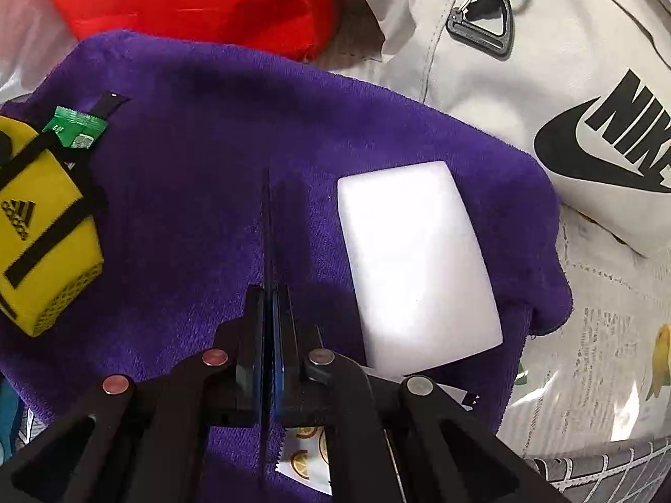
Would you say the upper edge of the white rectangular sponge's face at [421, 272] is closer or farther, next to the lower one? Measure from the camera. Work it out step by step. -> Normal (right, down, forward): x=-0.02, y=-0.35, z=-0.94
Result: Farther.
